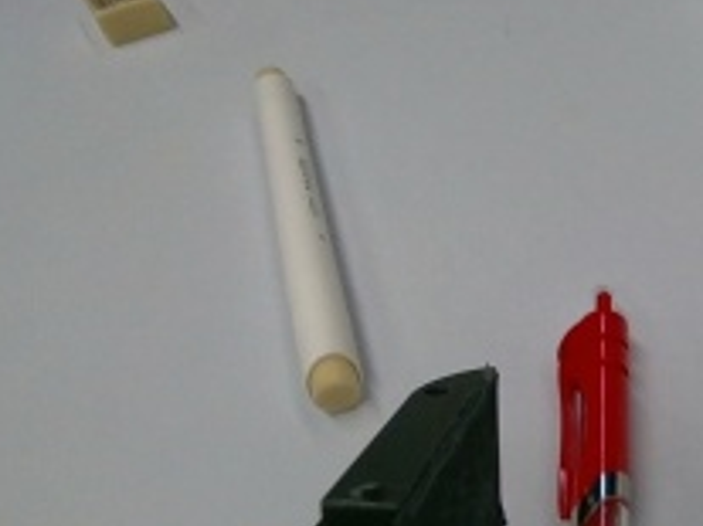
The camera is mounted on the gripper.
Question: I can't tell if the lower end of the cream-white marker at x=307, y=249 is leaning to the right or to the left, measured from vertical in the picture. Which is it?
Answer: Right

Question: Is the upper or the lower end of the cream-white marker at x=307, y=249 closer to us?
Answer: Lower

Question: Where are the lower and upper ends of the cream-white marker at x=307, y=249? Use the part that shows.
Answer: x=343, y=413 and x=269, y=69

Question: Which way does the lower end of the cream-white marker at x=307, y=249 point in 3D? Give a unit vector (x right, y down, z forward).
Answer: x=0.14, y=0.63, z=-0.77

